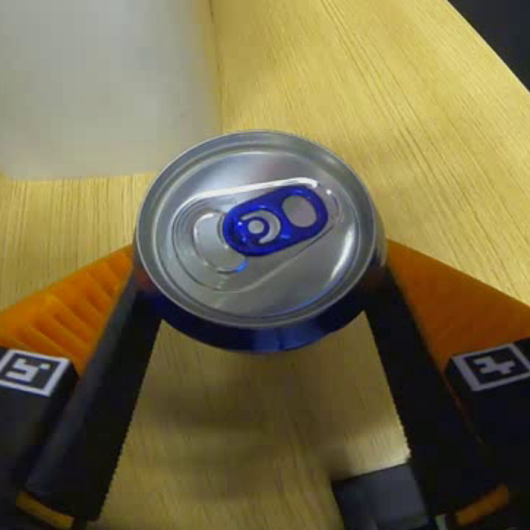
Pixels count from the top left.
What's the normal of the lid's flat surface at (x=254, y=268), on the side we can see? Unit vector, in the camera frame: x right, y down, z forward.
[-0.02, -0.04, -1.00]
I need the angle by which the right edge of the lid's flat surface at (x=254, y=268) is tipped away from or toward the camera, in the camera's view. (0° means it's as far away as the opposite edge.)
2° toward
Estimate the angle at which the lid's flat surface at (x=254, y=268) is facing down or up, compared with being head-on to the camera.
2° up
